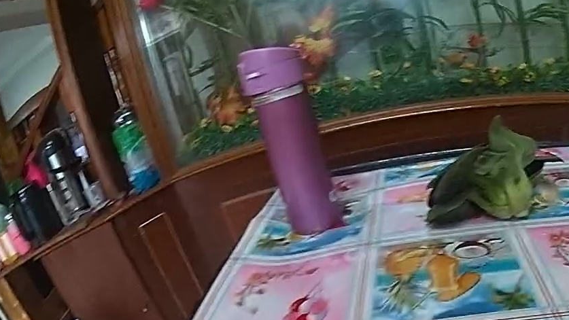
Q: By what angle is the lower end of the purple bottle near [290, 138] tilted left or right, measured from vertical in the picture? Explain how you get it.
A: Ends: lower [317, 233]; upper [265, 44]
Result: right by 15 degrees
